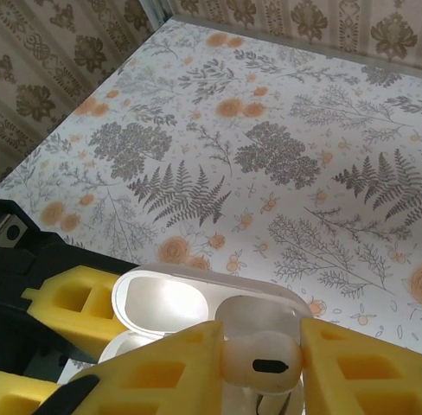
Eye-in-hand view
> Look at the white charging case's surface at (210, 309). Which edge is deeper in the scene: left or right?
The left edge.
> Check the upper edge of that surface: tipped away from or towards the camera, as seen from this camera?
Towards the camera.
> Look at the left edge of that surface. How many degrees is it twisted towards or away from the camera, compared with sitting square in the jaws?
Away from the camera by 8 deg.
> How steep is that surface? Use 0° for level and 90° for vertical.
40 deg.
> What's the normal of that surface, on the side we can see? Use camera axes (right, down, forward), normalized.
x=-0.27, y=0.18, z=-0.95
